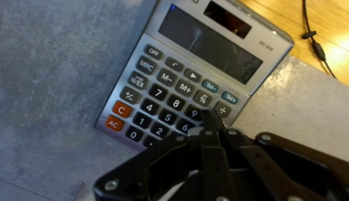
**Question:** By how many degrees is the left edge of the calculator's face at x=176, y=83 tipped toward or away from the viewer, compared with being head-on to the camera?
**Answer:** Toward the viewer by 2 deg.

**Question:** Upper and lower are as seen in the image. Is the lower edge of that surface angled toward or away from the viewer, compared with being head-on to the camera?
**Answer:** Away from the viewer.

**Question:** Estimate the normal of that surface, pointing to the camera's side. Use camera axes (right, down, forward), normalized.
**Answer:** x=0.03, y=0.22, z=-0.97

